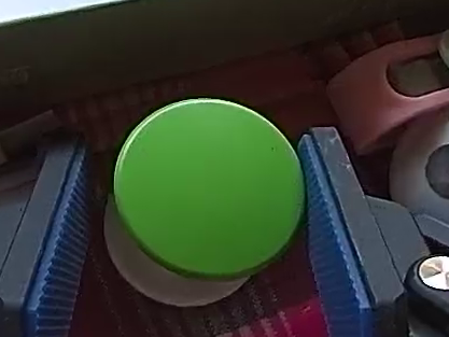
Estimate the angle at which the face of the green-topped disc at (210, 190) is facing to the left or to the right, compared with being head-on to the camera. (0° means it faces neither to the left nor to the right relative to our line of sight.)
Right by 8 deg.
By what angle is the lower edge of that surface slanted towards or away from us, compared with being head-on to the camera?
Towards by 19 deg.
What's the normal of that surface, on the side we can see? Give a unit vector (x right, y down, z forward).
(0.15, -0.35, -0.92)
